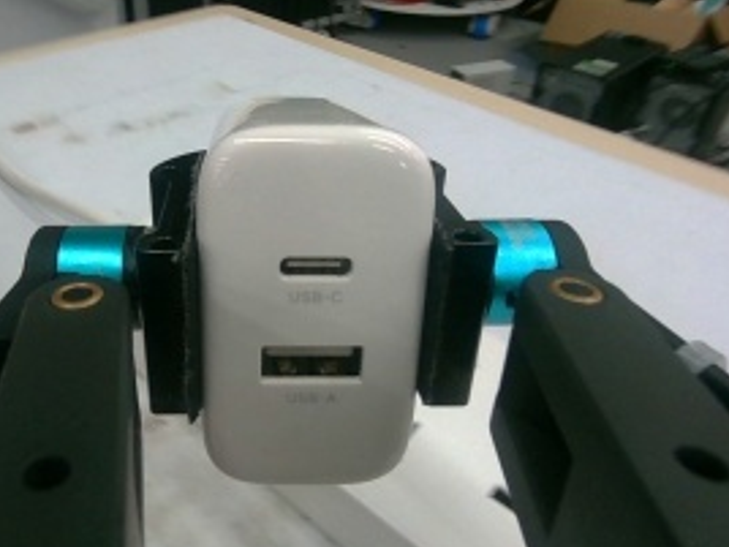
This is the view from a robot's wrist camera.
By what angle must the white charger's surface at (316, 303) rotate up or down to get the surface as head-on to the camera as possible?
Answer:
Turn it up by 22°
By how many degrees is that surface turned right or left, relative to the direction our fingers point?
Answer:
Left by 1°
